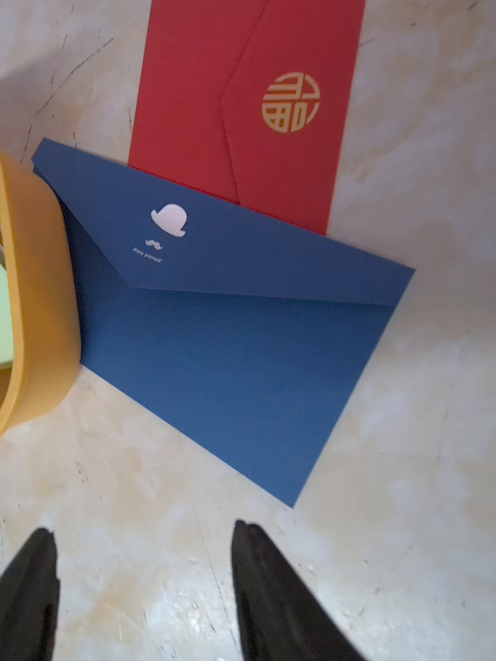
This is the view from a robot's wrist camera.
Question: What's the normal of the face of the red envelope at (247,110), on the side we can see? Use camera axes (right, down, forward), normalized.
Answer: x=-0.20, y=-0.03, z=-0.98

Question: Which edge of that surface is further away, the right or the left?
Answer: left

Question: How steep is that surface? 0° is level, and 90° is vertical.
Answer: 1 deg

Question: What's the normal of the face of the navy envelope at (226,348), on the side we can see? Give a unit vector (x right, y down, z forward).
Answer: x=-0.20, y=0.01, z=-0.98

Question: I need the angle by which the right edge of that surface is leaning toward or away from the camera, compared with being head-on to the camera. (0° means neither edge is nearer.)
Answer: toward by 15 deg

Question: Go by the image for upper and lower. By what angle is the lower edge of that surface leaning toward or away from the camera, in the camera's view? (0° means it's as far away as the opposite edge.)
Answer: away by 3 deg

